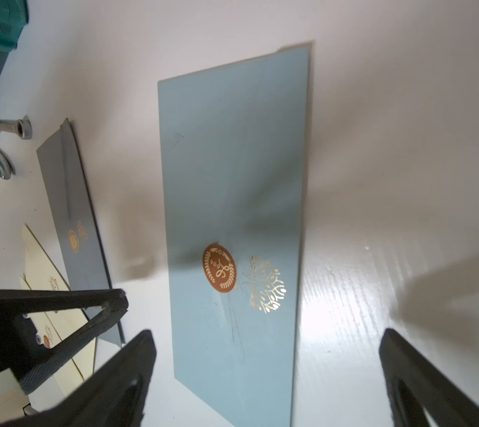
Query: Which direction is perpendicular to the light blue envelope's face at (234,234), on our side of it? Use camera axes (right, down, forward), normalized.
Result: x=-0.58, y=0.18, z=-0.79
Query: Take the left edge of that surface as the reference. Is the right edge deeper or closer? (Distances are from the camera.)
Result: Closer
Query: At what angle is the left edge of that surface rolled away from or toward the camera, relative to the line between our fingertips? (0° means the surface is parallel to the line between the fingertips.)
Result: 30° away from the camera
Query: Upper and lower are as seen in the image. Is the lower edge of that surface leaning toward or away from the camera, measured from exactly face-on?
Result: Away from the camera
